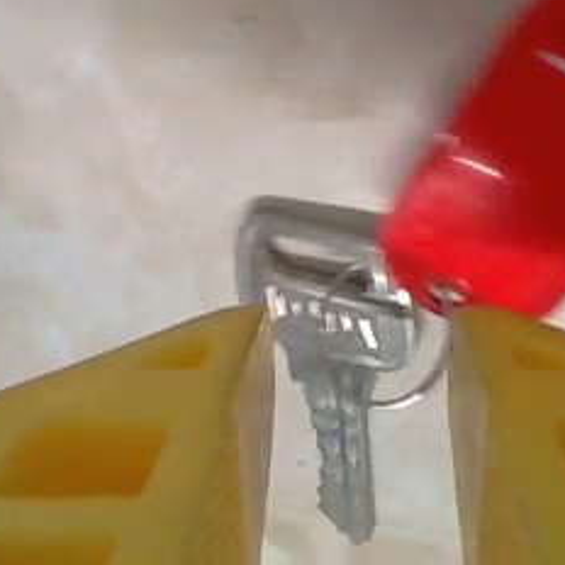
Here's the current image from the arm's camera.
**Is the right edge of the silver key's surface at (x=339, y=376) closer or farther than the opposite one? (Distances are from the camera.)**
Closer

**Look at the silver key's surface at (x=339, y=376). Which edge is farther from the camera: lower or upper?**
Lower

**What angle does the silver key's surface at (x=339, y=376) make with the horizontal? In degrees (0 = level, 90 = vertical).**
2 degrees

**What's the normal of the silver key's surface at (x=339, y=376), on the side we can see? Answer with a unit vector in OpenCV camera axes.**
(-0.43, 0.60, -0.67)

